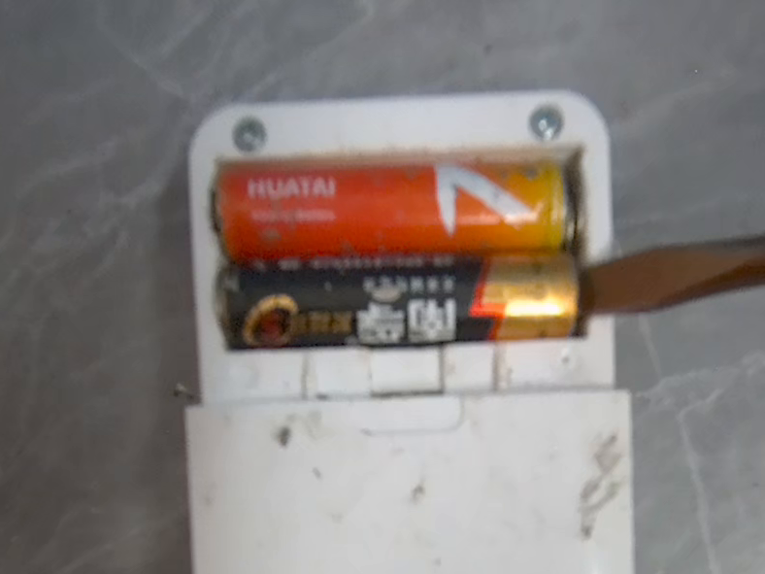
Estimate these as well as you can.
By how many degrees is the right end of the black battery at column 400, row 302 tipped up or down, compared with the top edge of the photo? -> up by 1°
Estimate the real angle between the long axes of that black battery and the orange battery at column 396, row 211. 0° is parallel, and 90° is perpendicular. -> 2°
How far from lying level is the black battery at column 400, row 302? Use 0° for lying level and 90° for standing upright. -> 5°
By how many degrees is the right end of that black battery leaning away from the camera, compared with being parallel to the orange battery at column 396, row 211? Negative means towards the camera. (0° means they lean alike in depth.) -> -2
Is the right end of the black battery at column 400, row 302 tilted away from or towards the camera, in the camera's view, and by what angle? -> towards by 5°
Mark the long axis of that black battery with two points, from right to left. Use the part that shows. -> column 579, row 299 and column 216, row 306
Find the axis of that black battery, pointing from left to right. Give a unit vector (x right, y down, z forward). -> x=0.99, y=-0.03, z=-0.10
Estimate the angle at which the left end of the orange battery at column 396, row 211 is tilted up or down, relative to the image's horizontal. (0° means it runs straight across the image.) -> down by 1°
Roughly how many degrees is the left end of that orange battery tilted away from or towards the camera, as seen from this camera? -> away by 2°
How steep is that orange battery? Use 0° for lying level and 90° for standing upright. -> 7°
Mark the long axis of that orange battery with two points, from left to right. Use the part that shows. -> column 213, row 213 and column 576, row 209
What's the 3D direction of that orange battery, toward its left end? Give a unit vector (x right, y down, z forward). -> x=-1.00, y=0.03, z=0.06
